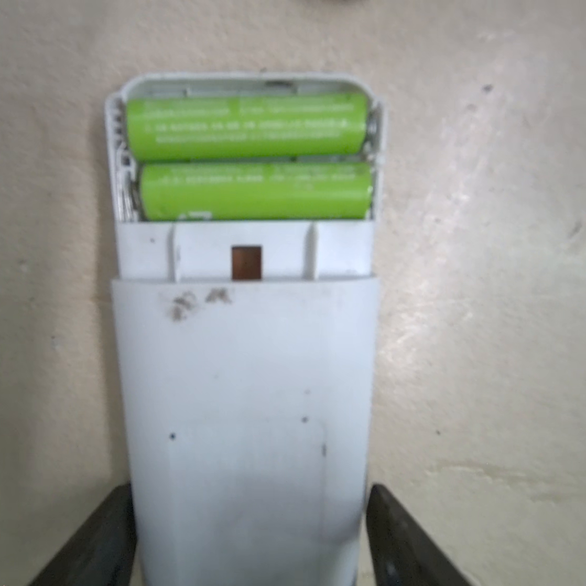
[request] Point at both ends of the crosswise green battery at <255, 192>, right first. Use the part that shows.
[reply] <372, 193> and <139, 190>
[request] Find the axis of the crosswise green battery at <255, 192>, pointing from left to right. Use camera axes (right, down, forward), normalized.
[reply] [0.99, 0.01, 0.12]
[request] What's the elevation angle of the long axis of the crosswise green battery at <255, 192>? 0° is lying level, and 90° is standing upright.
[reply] 1°
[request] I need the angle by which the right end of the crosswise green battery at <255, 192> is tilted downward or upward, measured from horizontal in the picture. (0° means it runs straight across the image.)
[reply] 1° down
